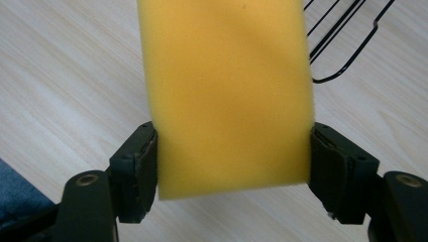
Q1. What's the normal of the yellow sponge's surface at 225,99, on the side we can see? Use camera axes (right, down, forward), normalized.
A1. (0.02, 0.02, -1.00)

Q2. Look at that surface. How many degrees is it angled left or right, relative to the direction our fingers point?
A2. right by 1°

